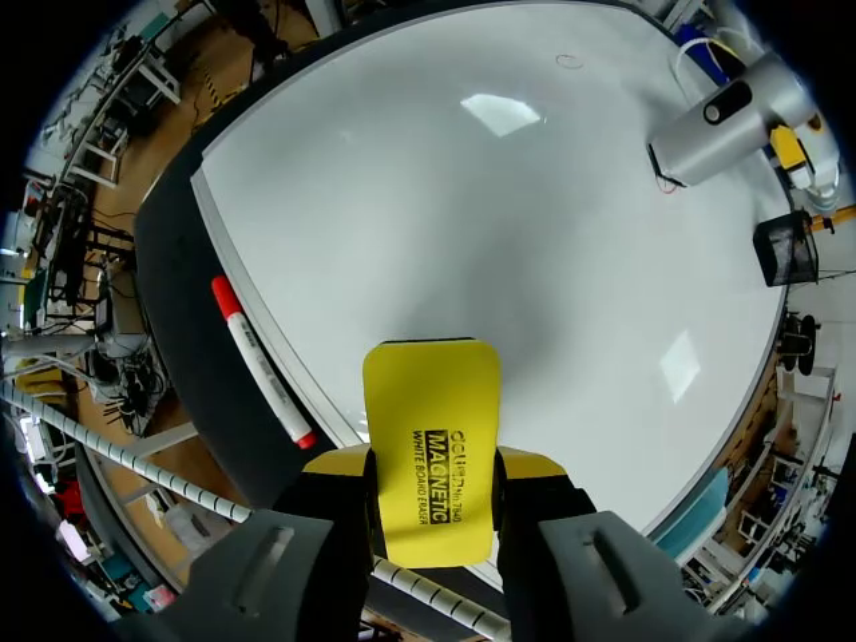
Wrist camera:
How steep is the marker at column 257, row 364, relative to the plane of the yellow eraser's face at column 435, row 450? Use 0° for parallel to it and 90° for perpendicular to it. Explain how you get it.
Ends: upper column 217, row 276; lower column 310, row 447
Axis, lower to upper (right, down, forward): (-0.58, -0.81, 0.07)
Other normal: (-0.03, -0.04, -1.00)
Result: 1 degree
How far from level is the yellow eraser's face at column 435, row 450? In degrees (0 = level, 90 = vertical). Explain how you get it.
Normal (right, down, forward): (-0.03, -0.04, -1.00)
Up: (-0.04, -0.04, -1.00)
Result: 1 degree
